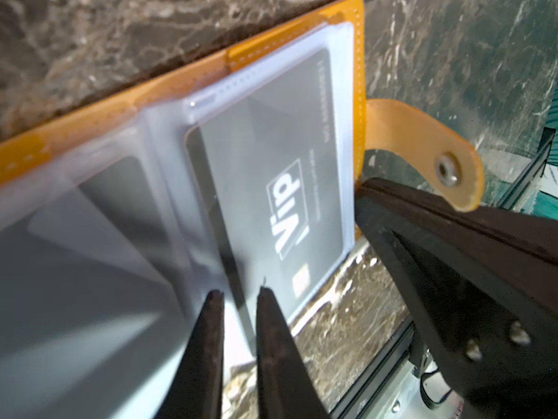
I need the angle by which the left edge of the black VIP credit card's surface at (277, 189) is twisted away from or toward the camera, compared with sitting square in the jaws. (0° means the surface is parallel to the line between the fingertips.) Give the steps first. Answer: Normal (right, down, forward): [0.72, 0.40, -0.57]
Line between the fingertips: [0.99, -0.02, 0.13]
Result: toward by 39 degrees
